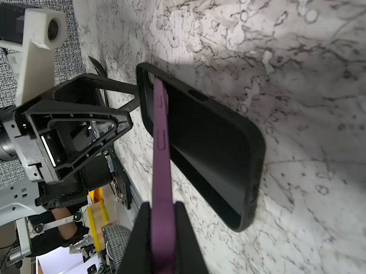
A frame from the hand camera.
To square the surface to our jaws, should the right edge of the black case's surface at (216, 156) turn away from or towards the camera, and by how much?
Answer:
Turn it away from the camera by 60 degrees
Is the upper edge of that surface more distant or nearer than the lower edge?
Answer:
Nearer
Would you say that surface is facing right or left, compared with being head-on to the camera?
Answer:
Left
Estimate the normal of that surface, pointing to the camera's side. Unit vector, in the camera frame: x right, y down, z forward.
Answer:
[-0.82, 0.37, -0.43]
